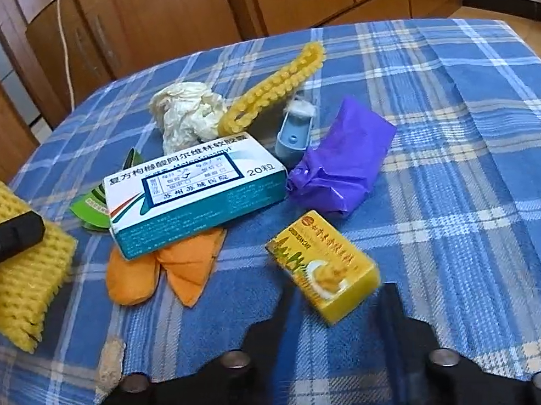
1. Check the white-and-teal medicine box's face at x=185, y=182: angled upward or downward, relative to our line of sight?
up
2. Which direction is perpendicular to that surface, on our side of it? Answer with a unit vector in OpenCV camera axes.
[-0.05, -0.77, -0.63]
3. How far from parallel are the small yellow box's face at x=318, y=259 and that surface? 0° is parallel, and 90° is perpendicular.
20°
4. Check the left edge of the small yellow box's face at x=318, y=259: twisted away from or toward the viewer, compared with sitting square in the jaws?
away
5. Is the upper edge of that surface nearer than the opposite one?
no
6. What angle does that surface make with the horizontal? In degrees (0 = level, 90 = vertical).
3°
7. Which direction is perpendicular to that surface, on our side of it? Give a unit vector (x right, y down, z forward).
[-0.33, -0.61, -0.72]
